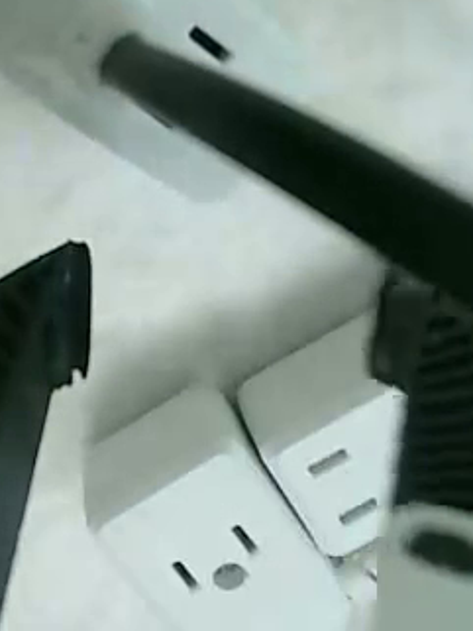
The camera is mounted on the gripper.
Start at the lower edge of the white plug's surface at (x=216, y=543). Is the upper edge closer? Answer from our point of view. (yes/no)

yes

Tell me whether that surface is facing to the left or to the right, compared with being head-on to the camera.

right

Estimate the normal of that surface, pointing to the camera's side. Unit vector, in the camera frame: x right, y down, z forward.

[0.22, 0.46, -0.86]

